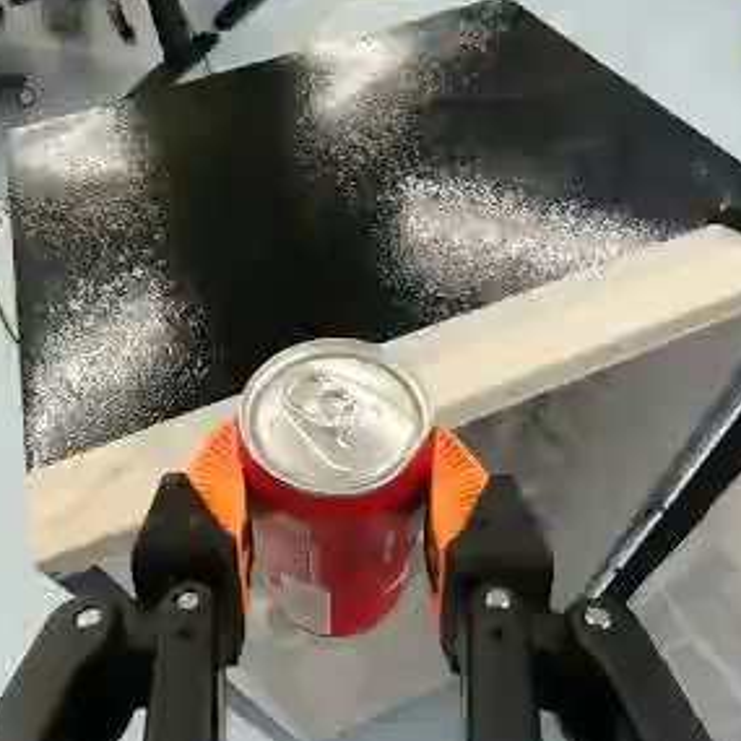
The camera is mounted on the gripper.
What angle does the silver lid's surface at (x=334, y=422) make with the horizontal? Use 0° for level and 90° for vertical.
5°

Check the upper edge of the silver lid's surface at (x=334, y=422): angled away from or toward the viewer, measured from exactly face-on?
away

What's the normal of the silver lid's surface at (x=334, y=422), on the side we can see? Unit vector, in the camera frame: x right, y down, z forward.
[0.03, -0.57, -0.82]

